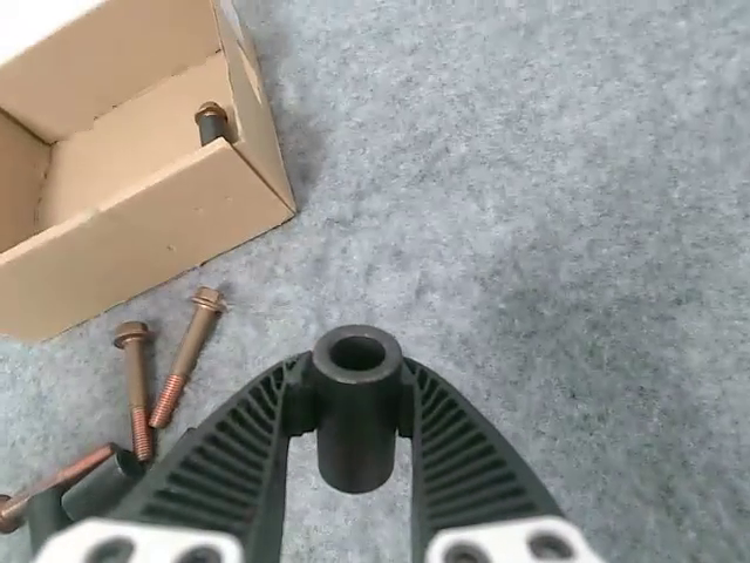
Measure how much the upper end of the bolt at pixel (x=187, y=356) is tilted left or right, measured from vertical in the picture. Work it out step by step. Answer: Ends: upper (x=216, y=289); lower (x=155, y=428)
Result: Right by 24 deg.
